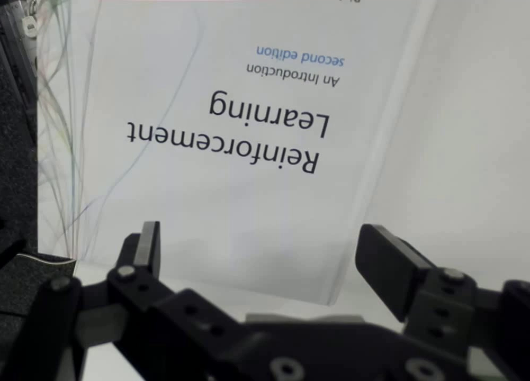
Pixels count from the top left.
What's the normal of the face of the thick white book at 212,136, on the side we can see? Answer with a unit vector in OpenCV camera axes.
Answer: x=0.09, y=0.33, z=-0.94
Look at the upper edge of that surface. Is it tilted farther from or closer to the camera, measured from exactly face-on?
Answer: closer
